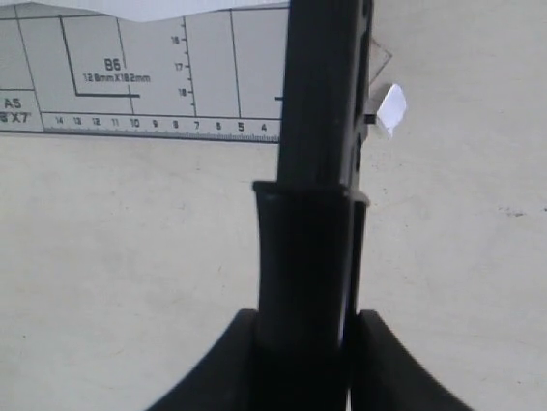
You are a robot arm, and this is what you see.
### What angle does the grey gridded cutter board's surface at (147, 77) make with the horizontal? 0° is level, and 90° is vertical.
1°

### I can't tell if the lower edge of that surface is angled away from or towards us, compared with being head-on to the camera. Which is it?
Away

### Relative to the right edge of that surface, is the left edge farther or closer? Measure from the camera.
Farther

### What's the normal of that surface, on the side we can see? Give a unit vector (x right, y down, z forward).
x=-0.34, y=0.38, z=-0.86

